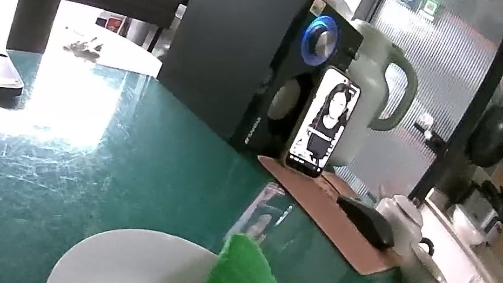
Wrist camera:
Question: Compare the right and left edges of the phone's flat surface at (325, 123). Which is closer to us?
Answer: Left

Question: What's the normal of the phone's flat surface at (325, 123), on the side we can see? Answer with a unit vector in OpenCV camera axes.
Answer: [0.42, 0.36, -0.83]

